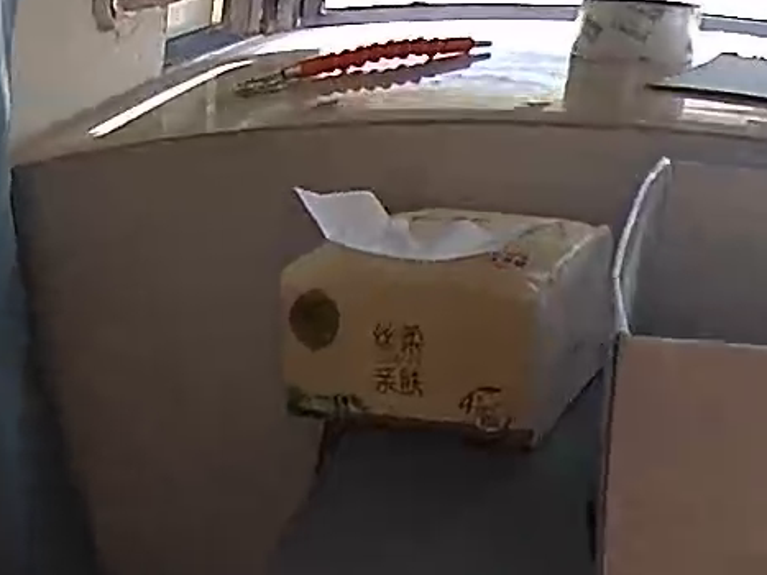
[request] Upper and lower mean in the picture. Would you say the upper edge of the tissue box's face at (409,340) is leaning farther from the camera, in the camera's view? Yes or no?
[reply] No.
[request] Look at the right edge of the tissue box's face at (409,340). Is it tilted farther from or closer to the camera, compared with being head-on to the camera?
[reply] Closer.
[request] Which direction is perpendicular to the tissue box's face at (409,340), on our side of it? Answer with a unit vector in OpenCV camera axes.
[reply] [-0.48, 0.30, -0.83]
